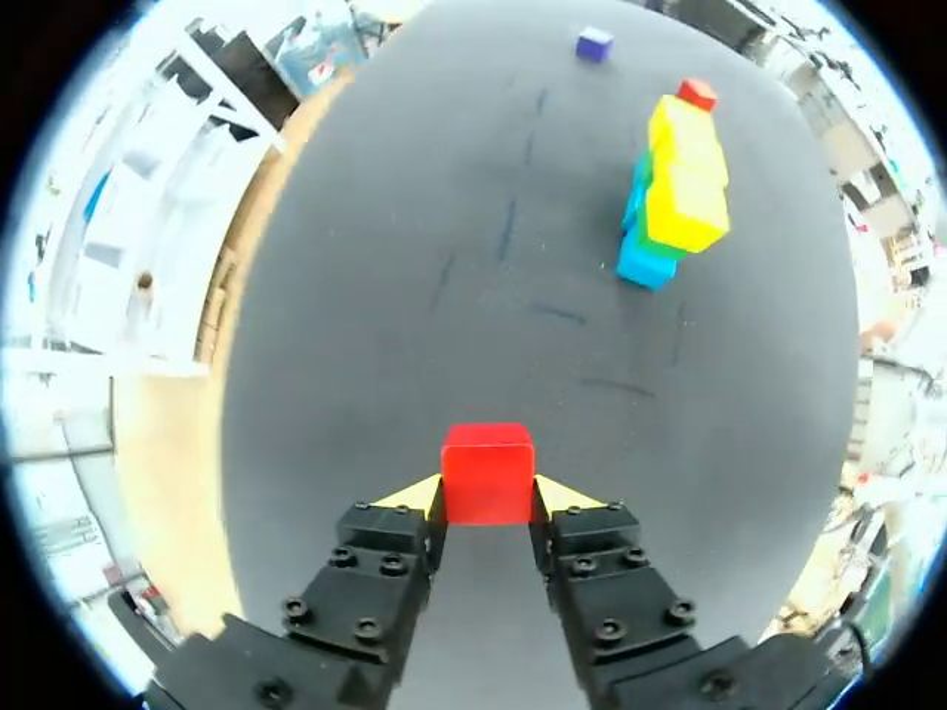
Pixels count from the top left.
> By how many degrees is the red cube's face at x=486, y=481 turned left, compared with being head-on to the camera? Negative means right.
3
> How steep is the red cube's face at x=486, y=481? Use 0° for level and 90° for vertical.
4°
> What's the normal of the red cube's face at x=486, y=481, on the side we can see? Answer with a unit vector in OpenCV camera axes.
x=-0.09, y=0.00, z=-1.00
